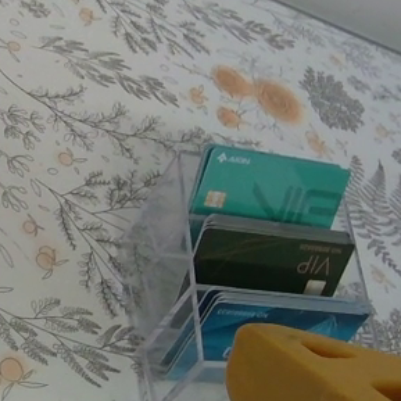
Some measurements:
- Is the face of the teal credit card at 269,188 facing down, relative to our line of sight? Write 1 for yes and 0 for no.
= 1
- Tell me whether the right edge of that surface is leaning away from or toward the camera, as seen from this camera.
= Away
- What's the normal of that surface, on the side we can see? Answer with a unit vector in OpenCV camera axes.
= x=0.56, y=0.31, z=-0.77
